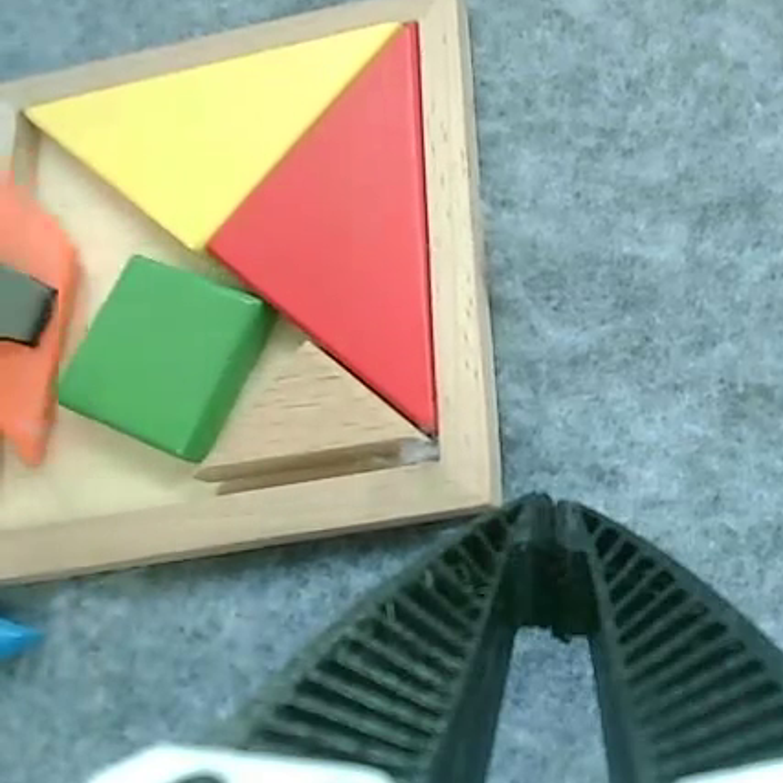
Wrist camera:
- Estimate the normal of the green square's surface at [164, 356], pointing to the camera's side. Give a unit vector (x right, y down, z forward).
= (-0.42, -0.25, -0.87)
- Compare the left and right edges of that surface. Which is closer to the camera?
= right
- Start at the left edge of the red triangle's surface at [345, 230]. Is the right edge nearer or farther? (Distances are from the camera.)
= nearer
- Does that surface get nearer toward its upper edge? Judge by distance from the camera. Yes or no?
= no
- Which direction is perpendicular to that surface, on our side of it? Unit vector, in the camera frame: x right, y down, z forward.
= (-0.40, -0.27, -0.88)
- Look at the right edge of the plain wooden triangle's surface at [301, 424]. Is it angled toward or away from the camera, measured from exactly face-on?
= toward
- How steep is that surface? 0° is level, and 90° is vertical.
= 1 degree
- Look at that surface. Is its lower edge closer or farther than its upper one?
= closer
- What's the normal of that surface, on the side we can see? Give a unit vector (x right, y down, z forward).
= (-0.43, -0.26, -0.87)
